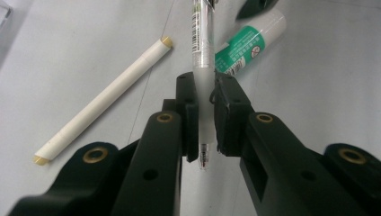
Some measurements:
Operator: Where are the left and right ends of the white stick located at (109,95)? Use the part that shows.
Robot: (36,163) and (170,39)
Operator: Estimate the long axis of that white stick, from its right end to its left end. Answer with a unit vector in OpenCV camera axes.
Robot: x=-0.70, y=0.70, z=-0.12
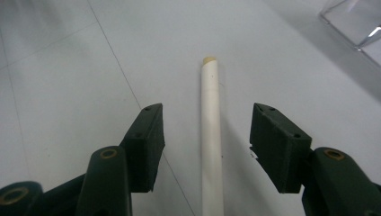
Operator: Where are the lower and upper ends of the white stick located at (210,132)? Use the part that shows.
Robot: (213,215) and (208,57)
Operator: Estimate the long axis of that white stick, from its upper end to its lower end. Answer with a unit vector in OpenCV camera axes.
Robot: x=-0.01, y=0.93, z=-0.36
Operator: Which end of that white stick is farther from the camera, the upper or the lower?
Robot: Upper
